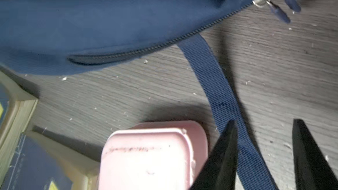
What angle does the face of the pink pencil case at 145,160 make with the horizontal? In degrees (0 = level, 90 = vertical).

3°

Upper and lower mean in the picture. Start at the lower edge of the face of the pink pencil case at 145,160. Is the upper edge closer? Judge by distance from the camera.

yes

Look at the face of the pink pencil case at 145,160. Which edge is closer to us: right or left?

the right edge

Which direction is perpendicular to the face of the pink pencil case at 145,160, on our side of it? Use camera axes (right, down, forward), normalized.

[-0.64, 0.13, -0.76]

